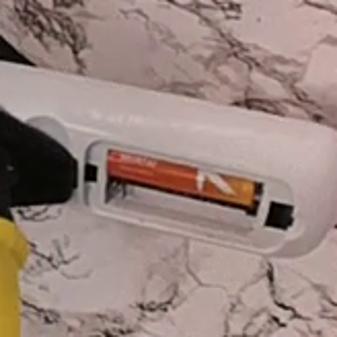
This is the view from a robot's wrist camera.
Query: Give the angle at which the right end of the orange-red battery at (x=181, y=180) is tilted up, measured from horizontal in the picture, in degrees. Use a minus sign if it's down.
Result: -13
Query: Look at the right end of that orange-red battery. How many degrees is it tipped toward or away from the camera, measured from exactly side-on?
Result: 3° toward the camera
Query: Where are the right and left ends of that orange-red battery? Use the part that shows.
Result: (x=257, y=197) and (x=105, y=162)
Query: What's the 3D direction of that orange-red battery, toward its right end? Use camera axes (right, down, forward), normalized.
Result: [0.97, 0.22, -0.08]
